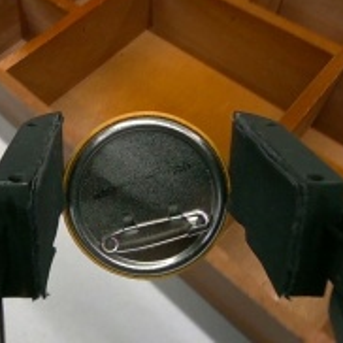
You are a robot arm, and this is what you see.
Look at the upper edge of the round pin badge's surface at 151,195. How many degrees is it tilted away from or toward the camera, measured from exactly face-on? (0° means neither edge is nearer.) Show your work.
Normal (right, down, forward): x=0.10, y=0.05, z=-0.99
Result: 6° toward
